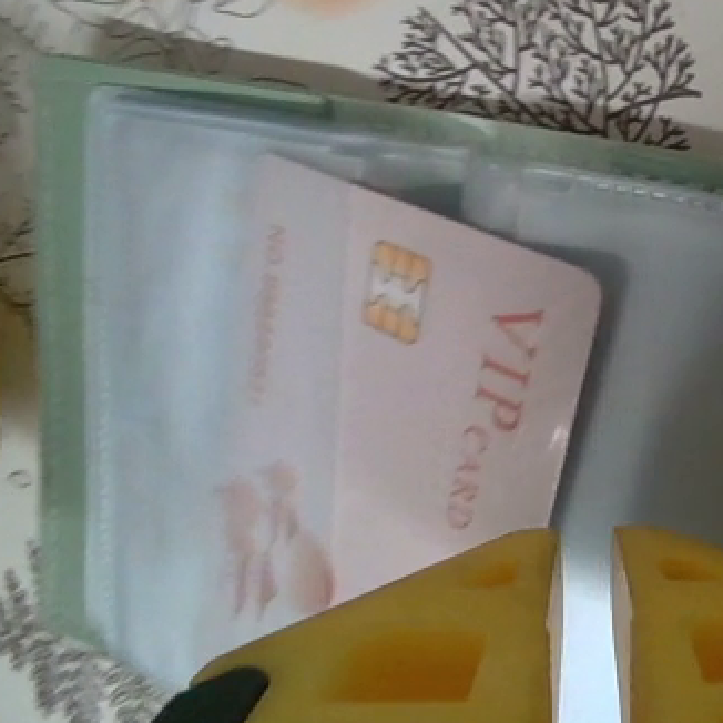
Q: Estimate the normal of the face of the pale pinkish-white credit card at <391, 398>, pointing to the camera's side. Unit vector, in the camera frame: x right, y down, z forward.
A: (-0.66, 0.23, -0.72)
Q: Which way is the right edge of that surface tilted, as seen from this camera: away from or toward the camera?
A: Toward
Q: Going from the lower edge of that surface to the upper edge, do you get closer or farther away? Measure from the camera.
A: Closer
